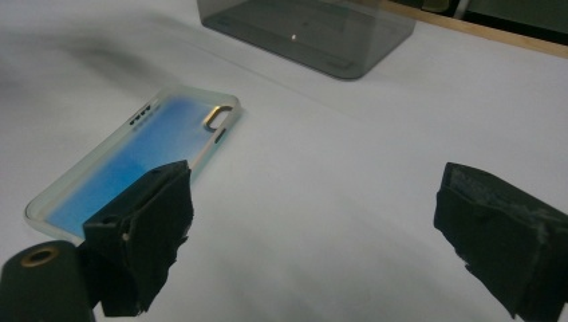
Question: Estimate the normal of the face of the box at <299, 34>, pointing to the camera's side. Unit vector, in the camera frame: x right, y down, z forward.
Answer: [-0.62, 0.56, -0.55]

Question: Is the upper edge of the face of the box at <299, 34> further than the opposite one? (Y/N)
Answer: N

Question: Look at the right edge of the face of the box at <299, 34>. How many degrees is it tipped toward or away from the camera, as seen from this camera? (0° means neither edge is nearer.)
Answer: 38 degrees toward

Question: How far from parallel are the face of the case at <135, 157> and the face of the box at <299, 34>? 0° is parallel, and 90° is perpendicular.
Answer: 89 degrees

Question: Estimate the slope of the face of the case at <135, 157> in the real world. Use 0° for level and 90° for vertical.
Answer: 1 degree

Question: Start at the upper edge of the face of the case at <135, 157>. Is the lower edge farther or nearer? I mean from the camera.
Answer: nearer

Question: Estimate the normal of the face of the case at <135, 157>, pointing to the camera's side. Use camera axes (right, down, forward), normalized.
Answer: [0.02, -0.67, -0.74]

